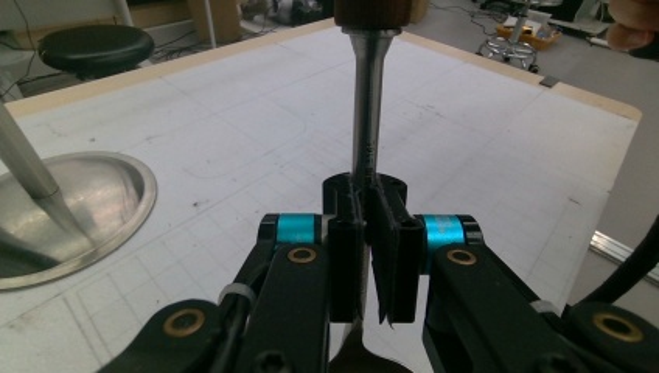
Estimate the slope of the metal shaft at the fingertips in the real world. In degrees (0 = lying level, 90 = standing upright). 65°.
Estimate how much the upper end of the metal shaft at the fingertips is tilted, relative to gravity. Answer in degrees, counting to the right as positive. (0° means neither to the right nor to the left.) -6
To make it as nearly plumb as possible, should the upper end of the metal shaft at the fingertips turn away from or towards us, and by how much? Turn it 25° towards us.
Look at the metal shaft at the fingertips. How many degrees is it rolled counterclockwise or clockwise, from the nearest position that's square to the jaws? 1° CW.
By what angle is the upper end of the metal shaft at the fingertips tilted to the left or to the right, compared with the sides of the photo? 3° right.
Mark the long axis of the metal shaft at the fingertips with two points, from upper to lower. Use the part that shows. x=372, y=29 and x=363, y=189
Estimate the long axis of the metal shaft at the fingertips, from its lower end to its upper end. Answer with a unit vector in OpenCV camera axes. (0.03, -0.96, -0.29)
